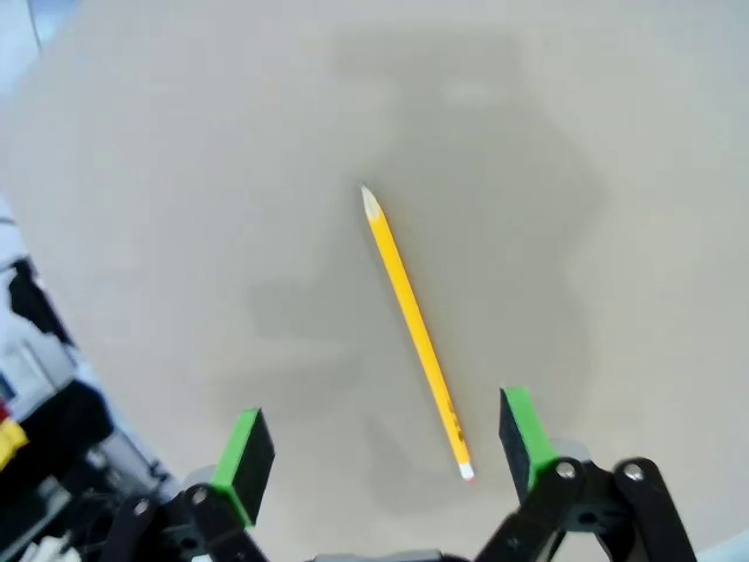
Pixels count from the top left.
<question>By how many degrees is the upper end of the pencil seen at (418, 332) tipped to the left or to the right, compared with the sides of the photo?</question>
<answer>left by 20 deg</answer>
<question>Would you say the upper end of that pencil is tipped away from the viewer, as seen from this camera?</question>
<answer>no</answer>
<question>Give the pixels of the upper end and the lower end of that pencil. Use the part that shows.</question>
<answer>(363, 185) and (471, 480)</answer>
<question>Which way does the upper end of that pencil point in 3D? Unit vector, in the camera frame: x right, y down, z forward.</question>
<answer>(-0.35, -0.89, -0.29)</answer>
